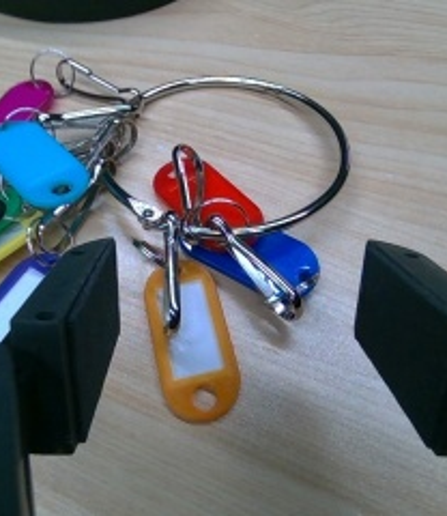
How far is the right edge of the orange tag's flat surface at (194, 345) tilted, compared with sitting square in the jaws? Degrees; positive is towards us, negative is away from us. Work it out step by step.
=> Normal (right, down, forward): (0.04, -0.48, -0.88)
Line between the fingertips: (1.00, 0.01, 0.05)
Result: 1
